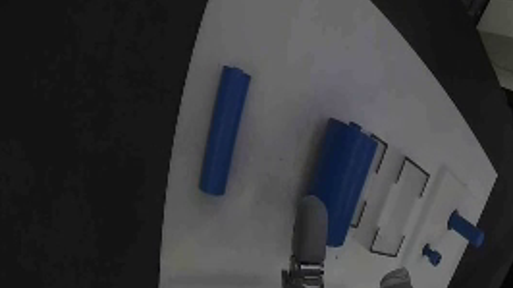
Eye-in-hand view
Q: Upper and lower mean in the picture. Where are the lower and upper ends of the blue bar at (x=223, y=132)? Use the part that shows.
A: (x=210, y=194) and (x=239, y=69)
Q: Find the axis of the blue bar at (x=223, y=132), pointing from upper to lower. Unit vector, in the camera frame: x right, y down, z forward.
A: [-0.29, 0.95, 0.08]
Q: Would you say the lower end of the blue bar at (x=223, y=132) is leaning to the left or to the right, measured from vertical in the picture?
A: Left
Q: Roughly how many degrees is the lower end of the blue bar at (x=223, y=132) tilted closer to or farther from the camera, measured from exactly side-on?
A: Farther by 5°
